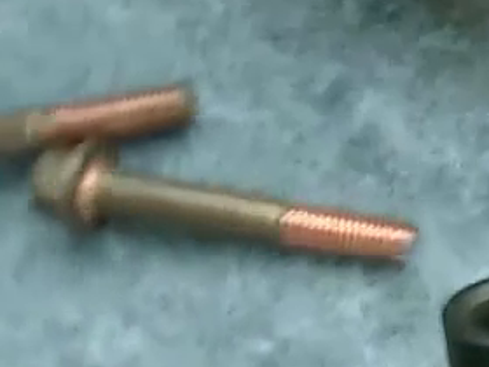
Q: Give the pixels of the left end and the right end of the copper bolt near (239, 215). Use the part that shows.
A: (32, 176) and (413, 248)
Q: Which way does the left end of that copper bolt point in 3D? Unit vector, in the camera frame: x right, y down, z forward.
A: [-0.96, -0.19, 0.23]
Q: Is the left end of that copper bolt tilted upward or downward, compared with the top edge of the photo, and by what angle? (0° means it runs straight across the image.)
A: 11 deg upward
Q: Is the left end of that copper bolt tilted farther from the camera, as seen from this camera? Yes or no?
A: yes
